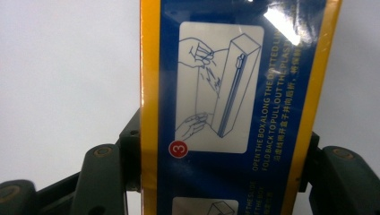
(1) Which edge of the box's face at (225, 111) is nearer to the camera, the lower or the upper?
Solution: The upper edge
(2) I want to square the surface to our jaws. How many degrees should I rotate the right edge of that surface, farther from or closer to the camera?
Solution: Turn it 2° farther from the camera
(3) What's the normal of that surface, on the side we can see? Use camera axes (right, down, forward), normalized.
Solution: (-0.02, 0.24, -0.97)
